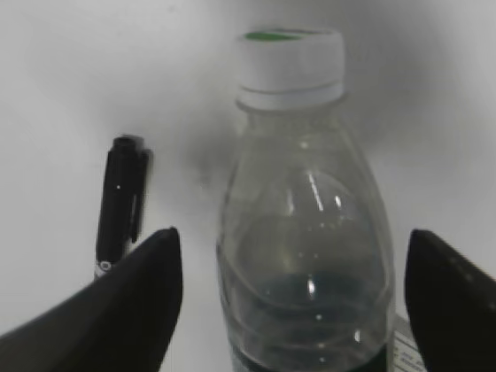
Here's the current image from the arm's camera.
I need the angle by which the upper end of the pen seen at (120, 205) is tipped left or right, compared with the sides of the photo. Right by 8 deg
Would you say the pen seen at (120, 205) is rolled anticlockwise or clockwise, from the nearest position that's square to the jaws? Clockwise
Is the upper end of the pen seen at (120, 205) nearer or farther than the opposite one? Nearer
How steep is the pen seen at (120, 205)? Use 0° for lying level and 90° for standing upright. 0 deg
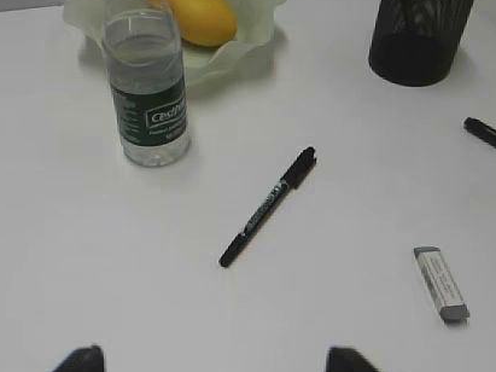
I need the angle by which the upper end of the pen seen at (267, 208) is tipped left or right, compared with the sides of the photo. Right by 39 deg
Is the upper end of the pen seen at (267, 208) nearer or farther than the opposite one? Farther
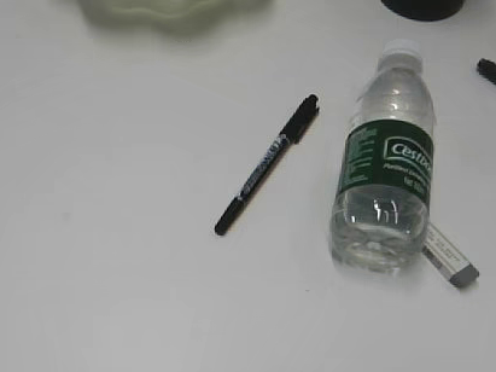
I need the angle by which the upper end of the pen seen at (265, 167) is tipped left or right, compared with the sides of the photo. Right by 36 deg
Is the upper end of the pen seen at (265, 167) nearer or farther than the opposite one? Farther
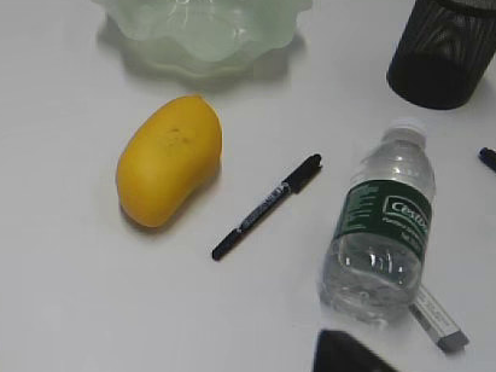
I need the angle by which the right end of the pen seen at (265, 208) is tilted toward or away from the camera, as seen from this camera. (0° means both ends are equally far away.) Away by 38 deg
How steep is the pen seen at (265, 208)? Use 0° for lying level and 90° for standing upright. 1 deg
